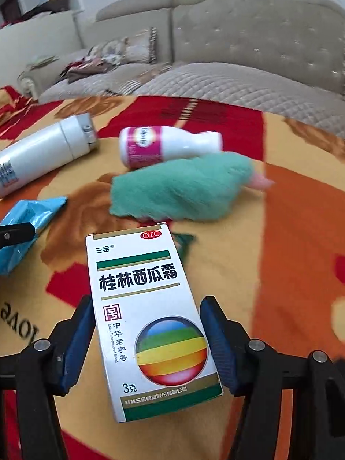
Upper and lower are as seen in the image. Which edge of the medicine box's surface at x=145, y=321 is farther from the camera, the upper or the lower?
the upper edge
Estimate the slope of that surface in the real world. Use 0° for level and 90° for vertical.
10°
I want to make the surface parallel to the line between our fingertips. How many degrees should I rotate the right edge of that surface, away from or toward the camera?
turn it 1° away from the camera
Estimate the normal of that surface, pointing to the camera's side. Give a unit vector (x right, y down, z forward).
[0.08, -0.68, -0.73]
